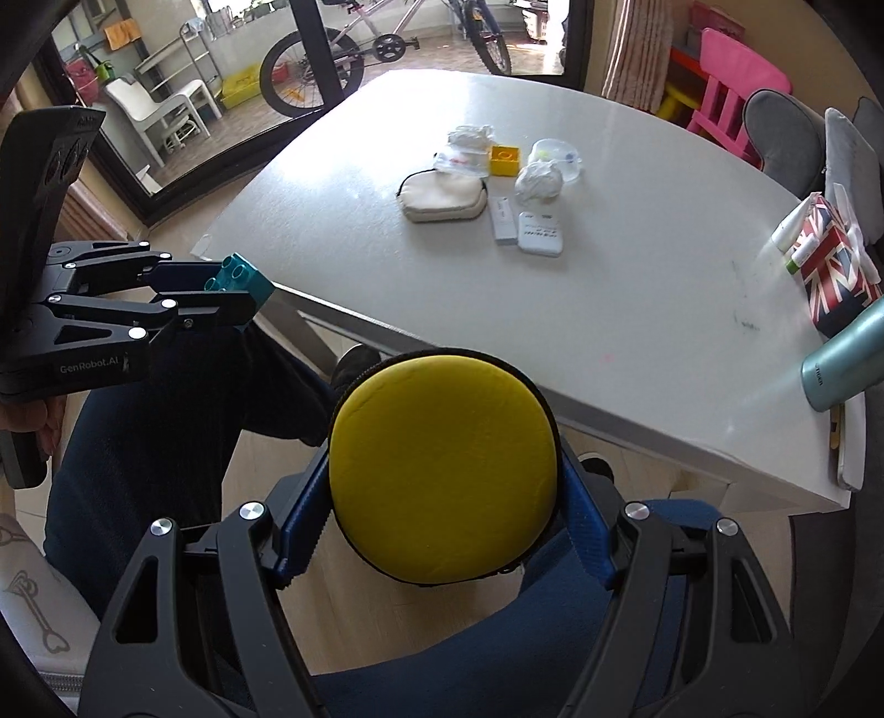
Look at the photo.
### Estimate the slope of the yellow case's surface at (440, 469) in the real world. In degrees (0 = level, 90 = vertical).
11 degrees.

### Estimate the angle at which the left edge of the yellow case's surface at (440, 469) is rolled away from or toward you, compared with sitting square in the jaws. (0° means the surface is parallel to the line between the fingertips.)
Away from me by 1 degree.

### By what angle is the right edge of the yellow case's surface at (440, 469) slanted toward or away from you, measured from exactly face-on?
Toward me by 1 degree.

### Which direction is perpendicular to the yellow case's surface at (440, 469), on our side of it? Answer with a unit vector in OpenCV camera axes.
x=-0.01, y=-0.23, z=-0.97

